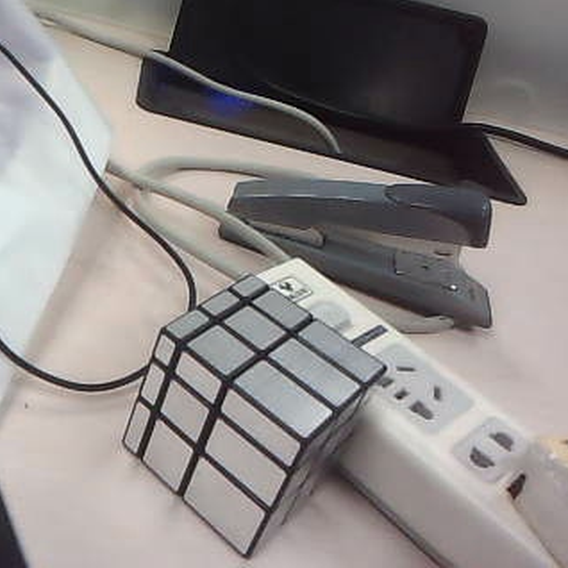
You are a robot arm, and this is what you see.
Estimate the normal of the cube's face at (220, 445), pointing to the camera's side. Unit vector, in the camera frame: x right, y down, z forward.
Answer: [-0.48, 0.35, -0.80]
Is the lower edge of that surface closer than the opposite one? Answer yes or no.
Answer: no
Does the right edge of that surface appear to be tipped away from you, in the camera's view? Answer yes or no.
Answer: no
